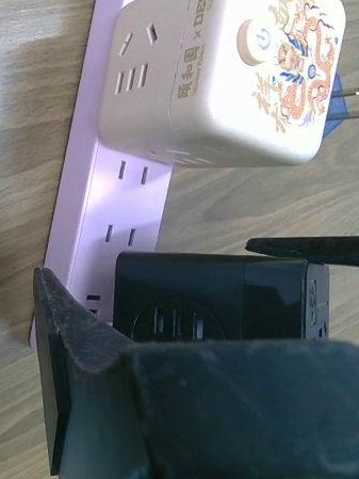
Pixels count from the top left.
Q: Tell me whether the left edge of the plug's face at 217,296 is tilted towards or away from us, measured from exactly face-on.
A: away from us
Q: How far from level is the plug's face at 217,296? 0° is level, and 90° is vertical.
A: 71 degrees
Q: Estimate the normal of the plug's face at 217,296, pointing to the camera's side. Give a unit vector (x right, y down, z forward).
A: x=-0.40, y=-0.15, z=-0.90
